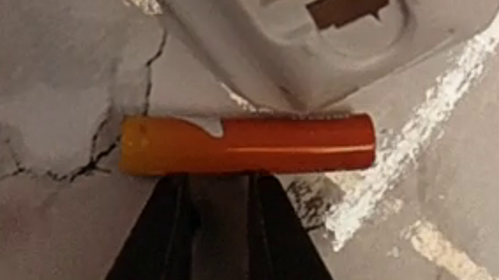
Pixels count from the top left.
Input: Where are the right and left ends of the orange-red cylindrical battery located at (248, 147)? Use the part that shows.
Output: (375, 138) and (121, 148)
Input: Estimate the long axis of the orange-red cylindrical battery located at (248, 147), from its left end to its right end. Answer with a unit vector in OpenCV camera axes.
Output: x=1.00, y=-0.03, z=0.09
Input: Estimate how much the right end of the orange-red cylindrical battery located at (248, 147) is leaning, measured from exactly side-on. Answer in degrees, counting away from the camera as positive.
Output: 5
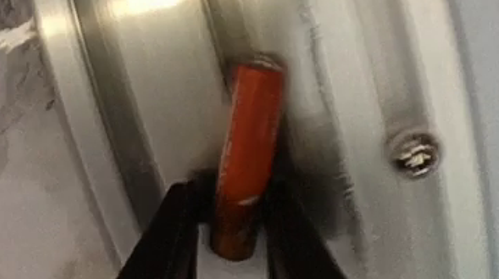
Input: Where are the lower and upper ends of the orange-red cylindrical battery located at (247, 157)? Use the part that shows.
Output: (226, 259) and (266, 55)
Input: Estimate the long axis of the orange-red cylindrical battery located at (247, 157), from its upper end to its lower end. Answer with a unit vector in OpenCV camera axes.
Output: x=-0.17, y=0.92, z=0.34
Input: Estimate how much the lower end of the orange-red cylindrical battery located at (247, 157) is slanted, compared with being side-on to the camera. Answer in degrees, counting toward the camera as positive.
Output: -23
